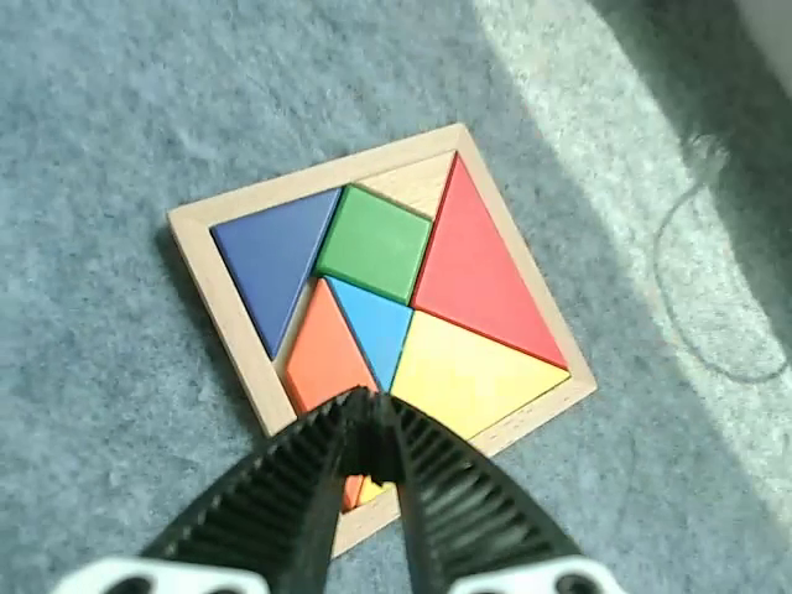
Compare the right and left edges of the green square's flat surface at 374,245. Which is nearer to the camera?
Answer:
The left edge.
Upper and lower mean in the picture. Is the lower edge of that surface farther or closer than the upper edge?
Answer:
Closer.
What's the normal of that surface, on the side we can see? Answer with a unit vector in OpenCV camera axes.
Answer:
x=0.35, y=-0.27, z=-0.90
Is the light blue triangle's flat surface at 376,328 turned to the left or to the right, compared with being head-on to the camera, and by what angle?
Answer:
19° to the right.
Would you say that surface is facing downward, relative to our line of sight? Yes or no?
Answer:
No.
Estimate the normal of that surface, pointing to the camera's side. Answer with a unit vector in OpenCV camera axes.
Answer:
x=0.35, y=-0.26, z=-0.90
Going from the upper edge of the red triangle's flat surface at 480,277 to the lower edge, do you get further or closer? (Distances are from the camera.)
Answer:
Closer.
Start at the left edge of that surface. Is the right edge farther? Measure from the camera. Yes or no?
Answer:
Yes.
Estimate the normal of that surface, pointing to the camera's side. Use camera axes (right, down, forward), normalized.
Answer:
x=0.35, y=-0.27, z=-0.90
